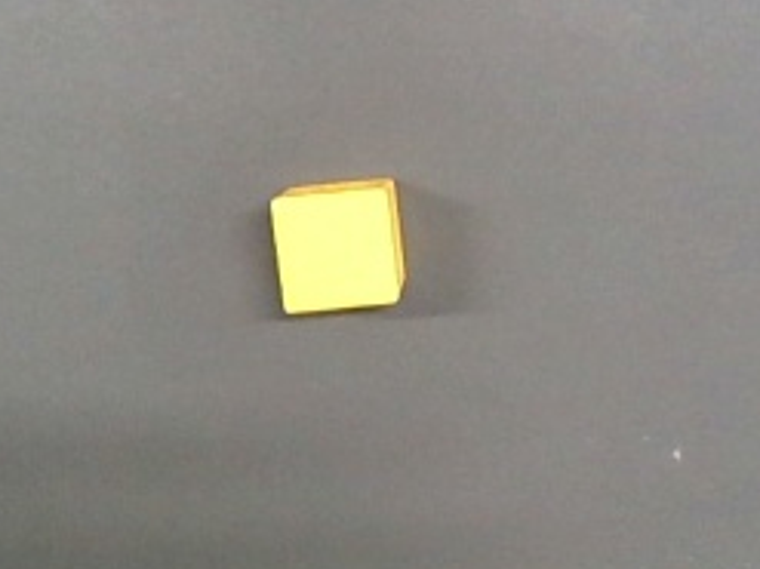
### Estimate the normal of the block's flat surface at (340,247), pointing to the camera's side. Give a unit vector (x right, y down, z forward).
x=-0.07, y=0.12, z=-0.99

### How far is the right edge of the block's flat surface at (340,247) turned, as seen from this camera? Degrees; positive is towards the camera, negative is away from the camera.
6

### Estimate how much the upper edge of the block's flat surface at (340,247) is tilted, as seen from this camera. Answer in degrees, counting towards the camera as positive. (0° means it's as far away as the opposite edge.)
5

